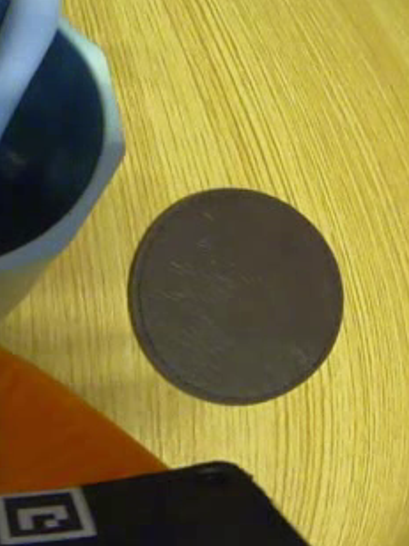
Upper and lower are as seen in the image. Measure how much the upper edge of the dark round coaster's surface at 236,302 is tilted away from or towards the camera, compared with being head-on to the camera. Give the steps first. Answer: Normal (right, down, forward): (0.44, -0.24, -0.87)
Result: Away by 13 degrees.
